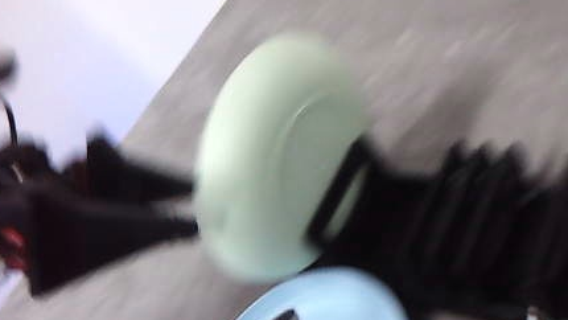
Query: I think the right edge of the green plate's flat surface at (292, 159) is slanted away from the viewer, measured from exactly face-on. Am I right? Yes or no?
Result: Yes
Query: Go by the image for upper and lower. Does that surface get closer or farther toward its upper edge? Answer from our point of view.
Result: Closer
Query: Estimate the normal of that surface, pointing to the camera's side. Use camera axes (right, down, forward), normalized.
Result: [0.78, 0.24, -0.58]
